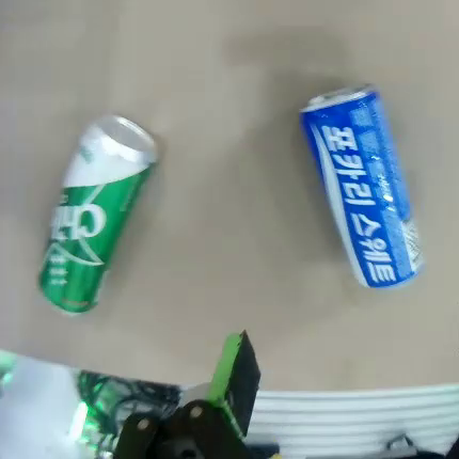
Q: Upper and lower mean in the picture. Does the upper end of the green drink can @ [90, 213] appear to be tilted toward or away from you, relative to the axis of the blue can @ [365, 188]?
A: toward
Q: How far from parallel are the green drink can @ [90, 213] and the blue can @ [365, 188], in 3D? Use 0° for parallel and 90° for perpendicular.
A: 45°
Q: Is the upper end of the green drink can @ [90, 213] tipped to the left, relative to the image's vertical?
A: nope
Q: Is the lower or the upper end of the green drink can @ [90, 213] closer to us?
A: upper
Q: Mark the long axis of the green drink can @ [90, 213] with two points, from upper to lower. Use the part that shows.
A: [125, 118] and [65, 312]
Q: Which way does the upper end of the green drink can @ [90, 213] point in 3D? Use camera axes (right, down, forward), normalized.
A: [0.42, -0.83, -0.36]
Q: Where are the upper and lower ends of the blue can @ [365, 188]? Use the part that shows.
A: [340, 89] and [389, 287]
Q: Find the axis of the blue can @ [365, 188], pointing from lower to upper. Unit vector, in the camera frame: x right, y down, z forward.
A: [-0.35, -0.88, -0.32]
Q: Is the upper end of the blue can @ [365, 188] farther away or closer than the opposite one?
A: closer
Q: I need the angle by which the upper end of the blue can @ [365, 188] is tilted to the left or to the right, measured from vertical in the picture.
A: left by 14°
